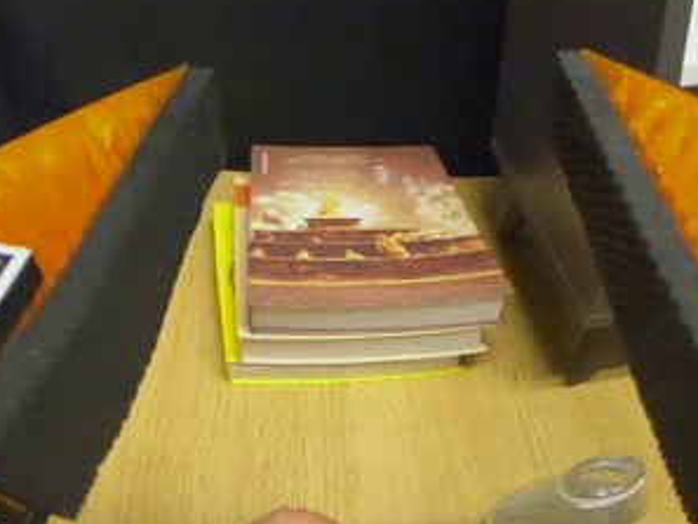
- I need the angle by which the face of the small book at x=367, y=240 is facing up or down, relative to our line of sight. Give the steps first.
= Normal (right, down, forward): [0.08, -0.74, -0.66]
Result: 50 degrees up
